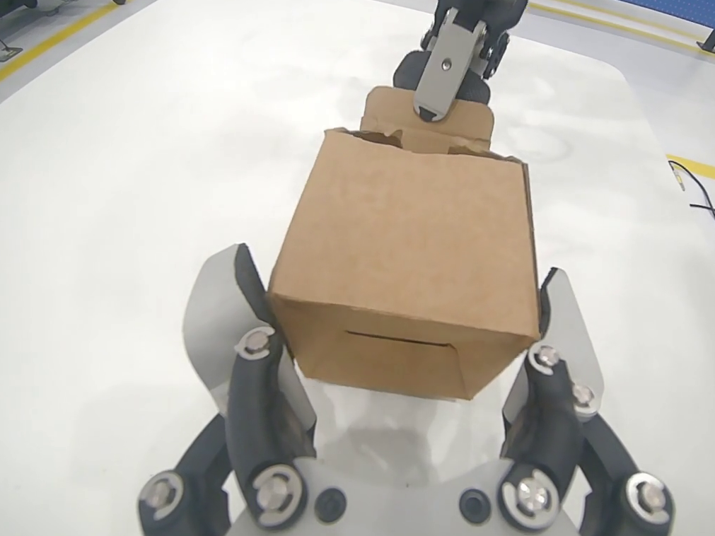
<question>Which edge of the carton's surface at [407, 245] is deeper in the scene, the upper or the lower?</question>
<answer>The upper edge</answer>
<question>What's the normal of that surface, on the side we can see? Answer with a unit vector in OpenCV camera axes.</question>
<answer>[-0.04, -0.60, -0.80]</answer>
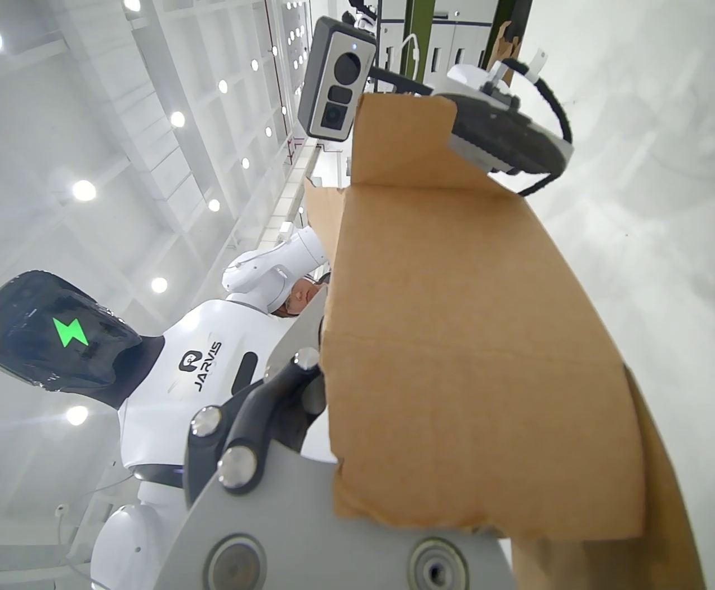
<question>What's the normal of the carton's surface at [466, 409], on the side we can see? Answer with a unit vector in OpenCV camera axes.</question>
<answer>[0.02, -0.41, -0.91]</answer>
